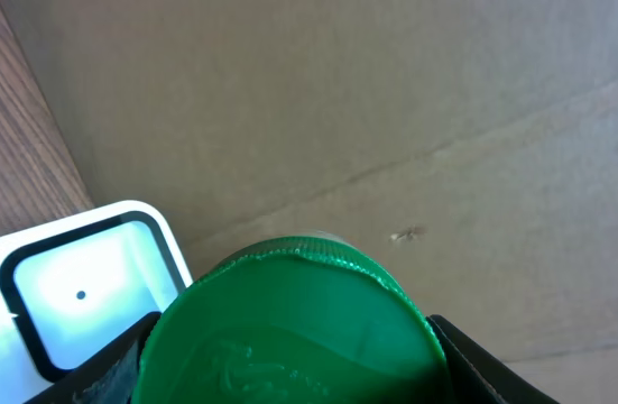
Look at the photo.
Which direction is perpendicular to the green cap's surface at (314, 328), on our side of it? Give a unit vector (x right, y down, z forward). [-0.04, -0.07, -1.00]
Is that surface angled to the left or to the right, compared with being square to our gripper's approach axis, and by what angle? 3 degrees to the left.
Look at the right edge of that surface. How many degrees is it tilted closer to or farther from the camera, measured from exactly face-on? 1 degree closer to the camera.
